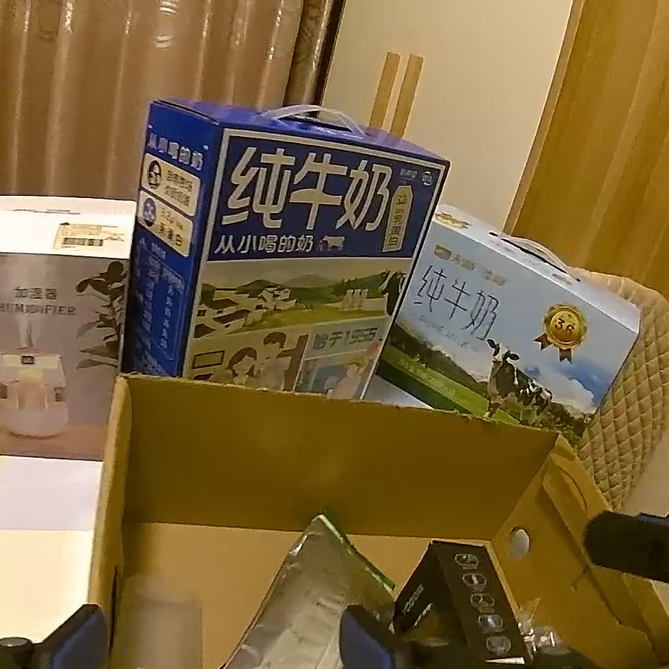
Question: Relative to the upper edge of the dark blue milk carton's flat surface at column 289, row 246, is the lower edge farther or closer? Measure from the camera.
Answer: Farther

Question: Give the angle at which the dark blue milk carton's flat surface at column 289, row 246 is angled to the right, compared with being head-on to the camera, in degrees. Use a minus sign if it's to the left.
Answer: 40

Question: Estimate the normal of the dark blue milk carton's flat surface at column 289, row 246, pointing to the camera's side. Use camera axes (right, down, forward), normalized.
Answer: x=0.63, y=0.49, z=-0.60

